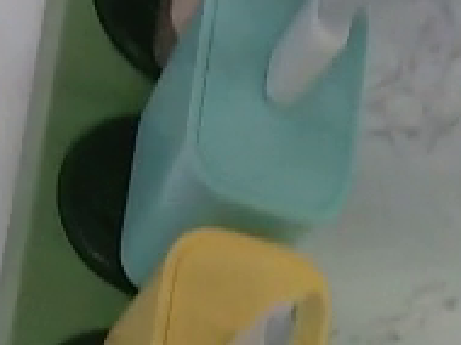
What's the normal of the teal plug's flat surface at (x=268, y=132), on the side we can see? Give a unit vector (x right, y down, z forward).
[0.25, -0.42, -0.87]
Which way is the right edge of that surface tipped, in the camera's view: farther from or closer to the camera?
Farther from the camera.
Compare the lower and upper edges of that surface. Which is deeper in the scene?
The upper edge.
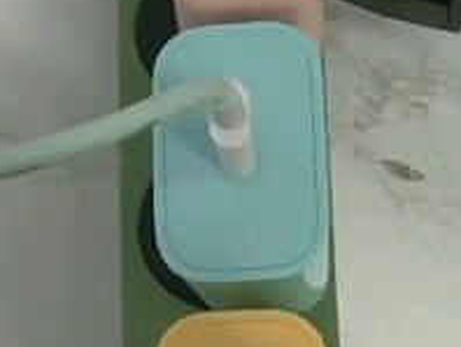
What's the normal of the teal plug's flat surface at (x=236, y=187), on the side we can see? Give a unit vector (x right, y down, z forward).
[-0.10, -0.38, -0.92]
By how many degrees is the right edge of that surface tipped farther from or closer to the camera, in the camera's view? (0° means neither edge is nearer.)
6° closer to the camera.
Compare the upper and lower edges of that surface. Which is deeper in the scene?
The upper edge.
